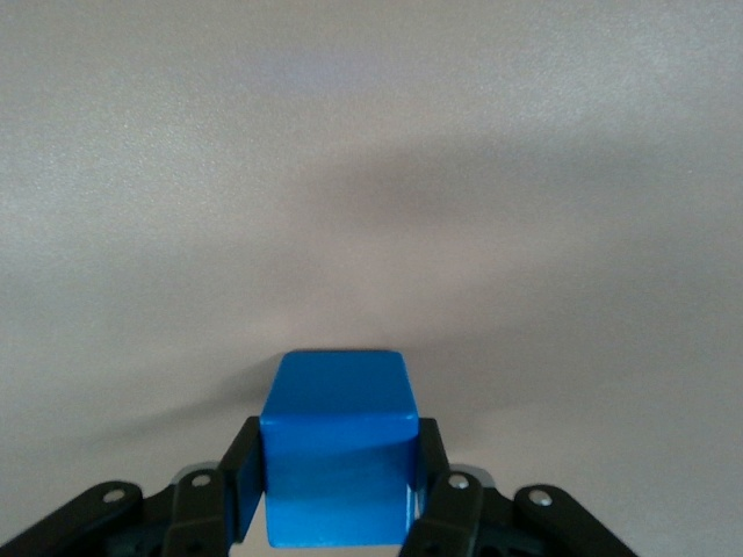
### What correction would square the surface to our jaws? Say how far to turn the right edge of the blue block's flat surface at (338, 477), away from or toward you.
turn it toward me by 4°

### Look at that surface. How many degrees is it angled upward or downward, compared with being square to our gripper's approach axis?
down by 4°

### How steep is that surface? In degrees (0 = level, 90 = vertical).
4°

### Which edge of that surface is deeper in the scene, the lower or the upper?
lower

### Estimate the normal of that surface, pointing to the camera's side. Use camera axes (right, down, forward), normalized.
x=0.08, y=0.18, z=-0.98

